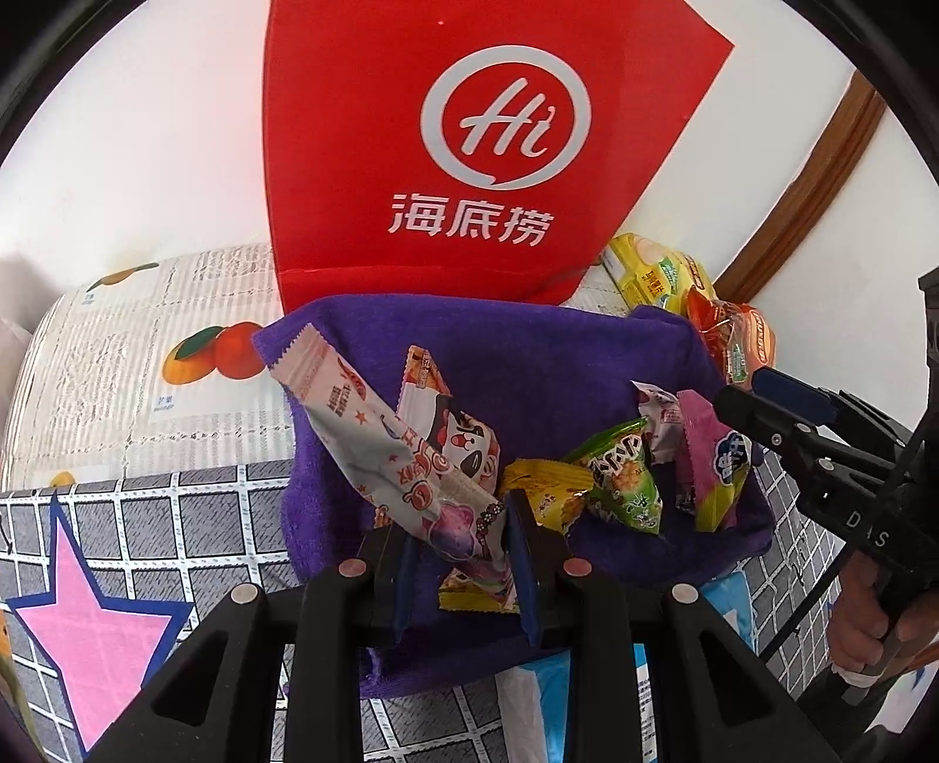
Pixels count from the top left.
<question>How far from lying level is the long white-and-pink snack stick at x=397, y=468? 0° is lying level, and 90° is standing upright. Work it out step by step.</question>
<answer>Ends: upper x=284, y=345; lower x=520, y=581
Axis, lower to upper (right, down, forward): (-0.58, -0.74, -0.34)
Up: (0.27, -0.56, -0.79)
Result: 32°.</answer>
